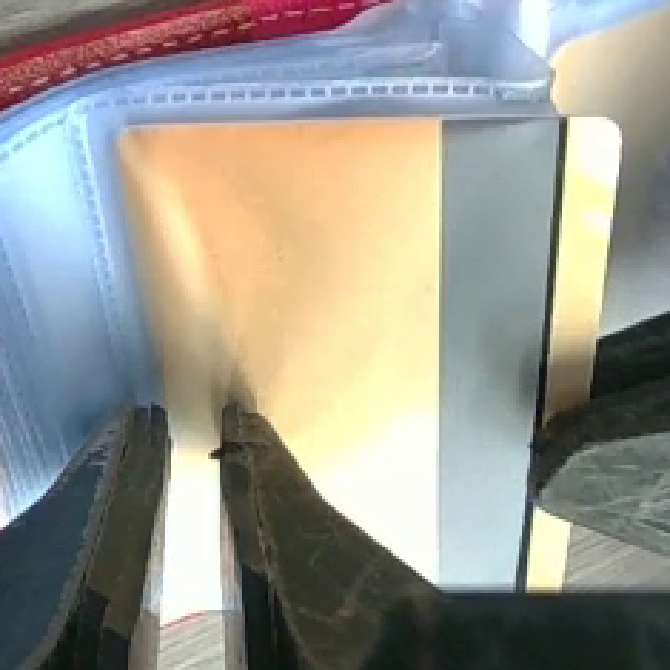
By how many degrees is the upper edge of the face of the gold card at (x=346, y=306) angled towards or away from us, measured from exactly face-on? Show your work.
Normal (right, down, forward): [0.17, 0.59, -0.79]
Result: 35° towards us.
